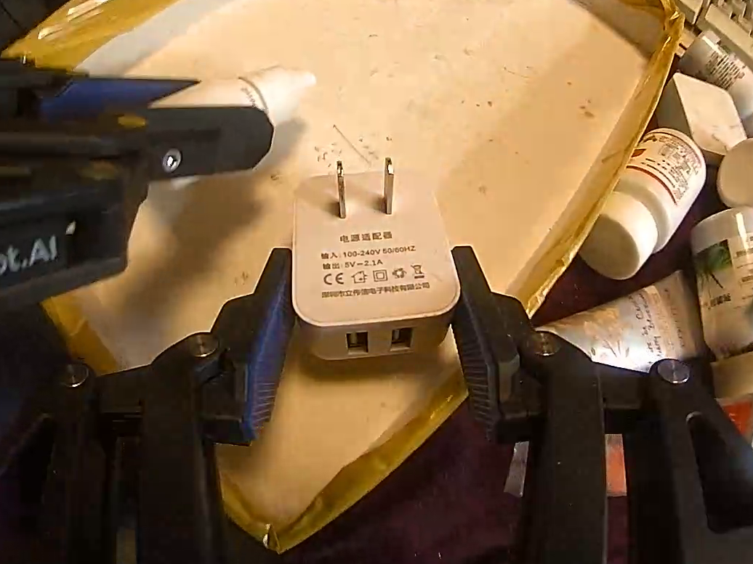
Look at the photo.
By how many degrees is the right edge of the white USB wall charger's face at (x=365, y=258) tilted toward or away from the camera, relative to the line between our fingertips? Toward by 2 degrees.
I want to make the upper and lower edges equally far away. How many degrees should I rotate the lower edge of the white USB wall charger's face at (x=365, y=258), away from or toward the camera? Turn it away from the camera by 33 degrees.
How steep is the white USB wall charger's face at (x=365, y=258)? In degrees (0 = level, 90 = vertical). 16 degrees.
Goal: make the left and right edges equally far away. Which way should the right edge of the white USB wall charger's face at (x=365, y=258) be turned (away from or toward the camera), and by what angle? Turn it away from the camera by 3 degrees.
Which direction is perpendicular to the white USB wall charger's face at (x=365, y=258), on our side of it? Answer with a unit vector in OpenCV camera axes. (-0.02, -0.51, -0.86)
